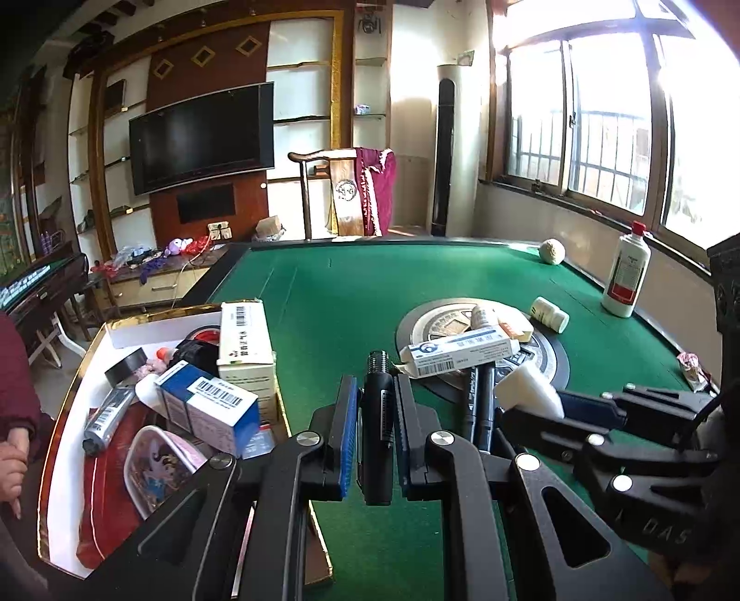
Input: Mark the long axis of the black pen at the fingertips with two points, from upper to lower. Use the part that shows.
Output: (378, 350) and (375, 506)
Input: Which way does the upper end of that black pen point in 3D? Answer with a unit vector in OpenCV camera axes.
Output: [0.03, -0.83, 0.56]
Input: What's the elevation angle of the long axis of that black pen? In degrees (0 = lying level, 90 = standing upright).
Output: 27 deg
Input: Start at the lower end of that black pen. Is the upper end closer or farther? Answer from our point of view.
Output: Farther
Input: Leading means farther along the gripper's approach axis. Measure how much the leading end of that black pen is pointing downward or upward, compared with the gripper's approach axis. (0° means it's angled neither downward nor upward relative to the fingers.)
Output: 44 deg up
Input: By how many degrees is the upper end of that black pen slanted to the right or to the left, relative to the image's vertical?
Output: 1 deg right
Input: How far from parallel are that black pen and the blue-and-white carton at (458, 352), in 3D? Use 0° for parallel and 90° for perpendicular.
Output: 78 deg
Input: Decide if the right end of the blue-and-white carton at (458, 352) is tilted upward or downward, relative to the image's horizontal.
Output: Up
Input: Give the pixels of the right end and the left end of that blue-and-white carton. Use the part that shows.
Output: (518, 336) and (398, 366)
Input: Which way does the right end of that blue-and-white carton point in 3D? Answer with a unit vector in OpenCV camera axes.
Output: [0.98, -0.19, 0.03]
